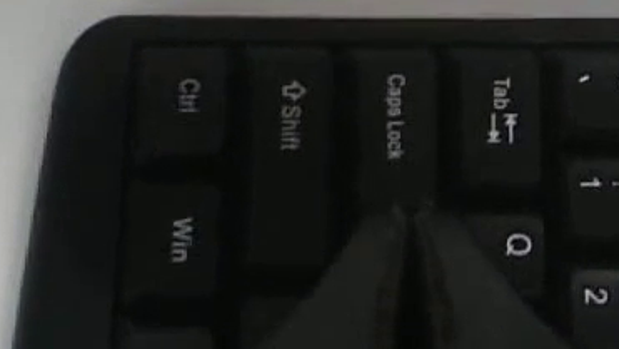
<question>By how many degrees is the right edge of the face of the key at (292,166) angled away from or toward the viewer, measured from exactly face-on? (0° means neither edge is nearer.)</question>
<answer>6° toward the viewer</answer>
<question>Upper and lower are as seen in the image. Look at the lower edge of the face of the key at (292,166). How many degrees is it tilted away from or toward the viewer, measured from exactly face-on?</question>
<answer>5° toward the viewer</answer>
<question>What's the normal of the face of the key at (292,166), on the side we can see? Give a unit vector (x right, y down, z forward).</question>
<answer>x=-0.09, y=-0.08, z=-0.99</answer>
